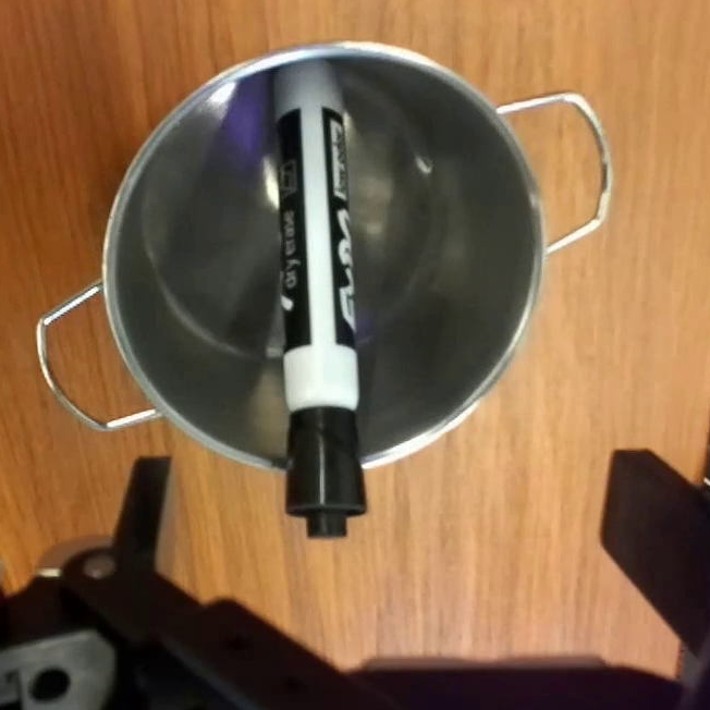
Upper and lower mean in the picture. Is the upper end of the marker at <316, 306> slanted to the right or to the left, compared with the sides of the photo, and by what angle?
To the left by 3 deg.

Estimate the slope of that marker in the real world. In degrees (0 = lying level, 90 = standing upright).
40 deg.

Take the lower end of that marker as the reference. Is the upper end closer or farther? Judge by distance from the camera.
Farther.

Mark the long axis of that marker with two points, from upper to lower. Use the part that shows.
<305, 61> and <327, 536>

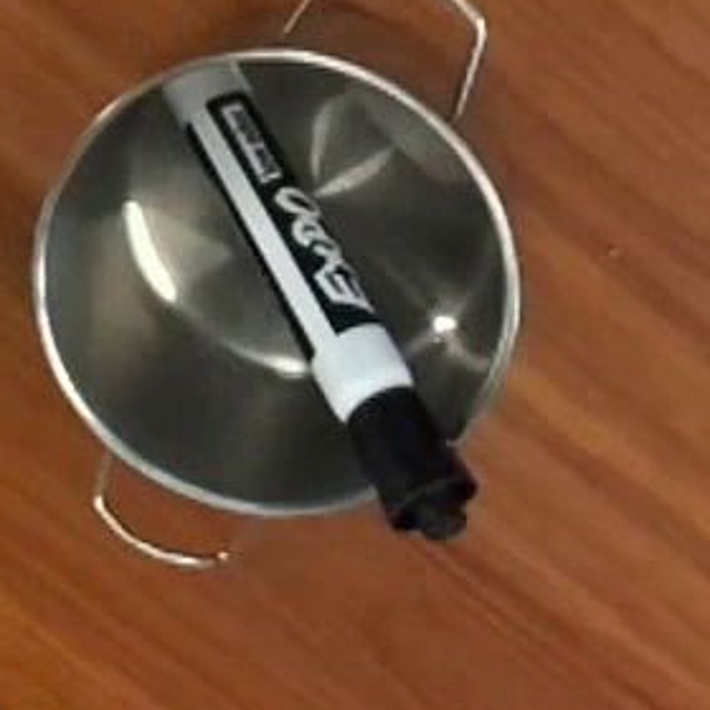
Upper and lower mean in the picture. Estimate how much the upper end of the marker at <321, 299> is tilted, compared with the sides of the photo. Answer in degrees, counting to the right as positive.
-29

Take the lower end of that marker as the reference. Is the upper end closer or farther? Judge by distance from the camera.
Farther.

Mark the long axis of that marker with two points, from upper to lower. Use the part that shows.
<194, 65> and <451, 538>

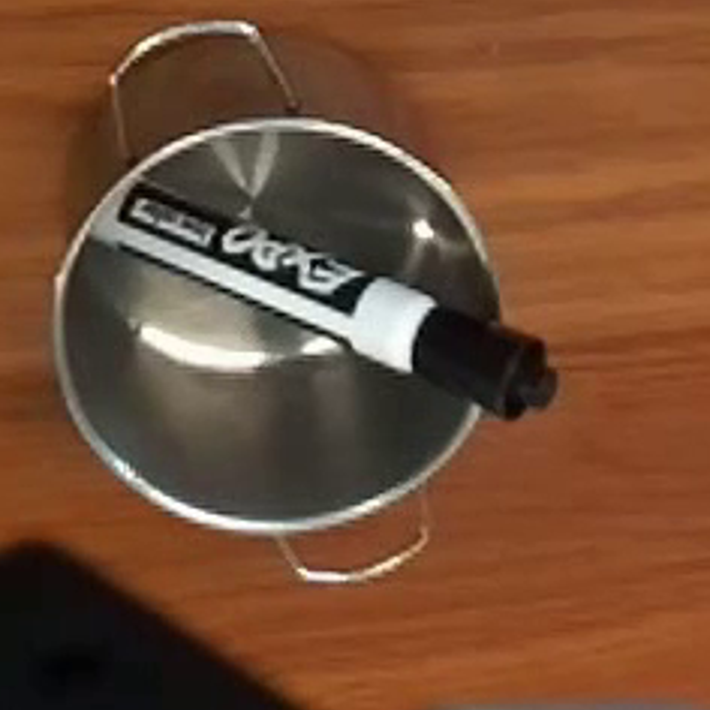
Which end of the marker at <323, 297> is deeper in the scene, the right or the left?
The left end.

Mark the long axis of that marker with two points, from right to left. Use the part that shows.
<555, 395> and <98, 202>

